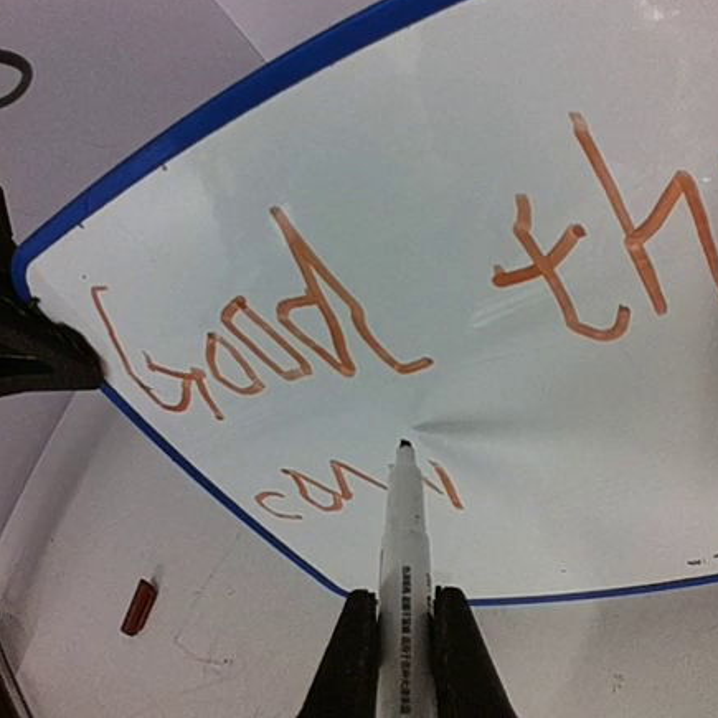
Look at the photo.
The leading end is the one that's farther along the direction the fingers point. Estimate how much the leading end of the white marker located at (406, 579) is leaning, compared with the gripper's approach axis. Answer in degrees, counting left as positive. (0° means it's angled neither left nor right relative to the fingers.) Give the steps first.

Ends: upper (408, 441); lower (404, 717)
Axis, lower to upper (right, down, forward): [0.09, -0.36, 0.93]
Fingers: [0.07, -0.50, 0.86]
Result: -1

